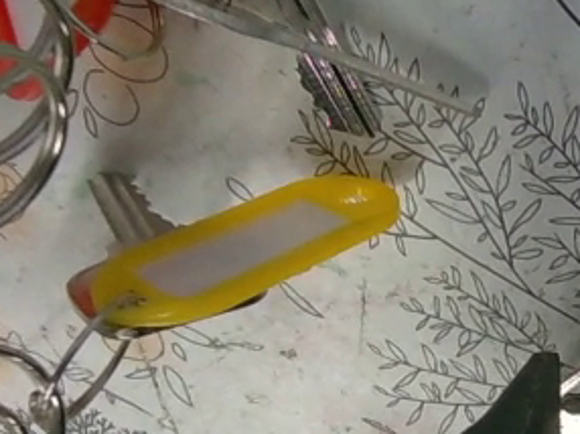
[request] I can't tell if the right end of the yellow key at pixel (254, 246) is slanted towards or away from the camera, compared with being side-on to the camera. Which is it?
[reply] away
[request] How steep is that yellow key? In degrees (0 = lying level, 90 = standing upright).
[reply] 54 deg
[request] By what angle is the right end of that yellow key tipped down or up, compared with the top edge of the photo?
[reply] up by 22 deg
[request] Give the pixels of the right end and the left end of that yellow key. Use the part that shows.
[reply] (395, 189) and (95, 310)
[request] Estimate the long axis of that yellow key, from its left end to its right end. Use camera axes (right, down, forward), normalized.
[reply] (0.83, -0.35, 0.43)
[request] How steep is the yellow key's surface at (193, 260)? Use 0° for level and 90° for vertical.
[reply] 86 deg
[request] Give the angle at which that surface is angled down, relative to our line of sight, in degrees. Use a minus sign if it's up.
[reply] -55
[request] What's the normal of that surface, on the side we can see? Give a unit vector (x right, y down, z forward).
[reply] (-0.04, -0.85, -0.53)
